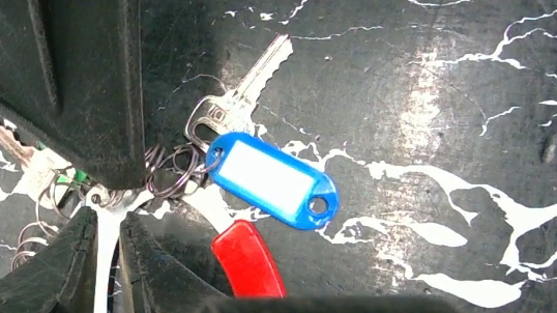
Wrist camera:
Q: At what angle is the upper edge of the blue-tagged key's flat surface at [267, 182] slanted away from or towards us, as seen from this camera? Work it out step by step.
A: Normal (right, down, forward): [0.04, -0.15, -0.99]
Result: 5 degrees away
